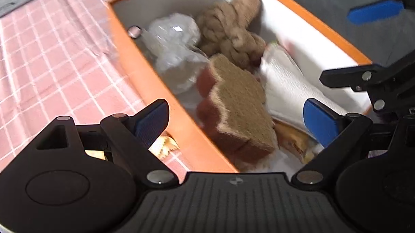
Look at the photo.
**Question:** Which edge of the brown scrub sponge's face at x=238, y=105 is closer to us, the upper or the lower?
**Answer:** Lower.

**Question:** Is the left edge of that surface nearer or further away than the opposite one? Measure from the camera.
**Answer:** Nearer.

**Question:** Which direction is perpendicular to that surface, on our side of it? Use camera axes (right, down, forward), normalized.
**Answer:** (0.56, -0.56, -0.61)

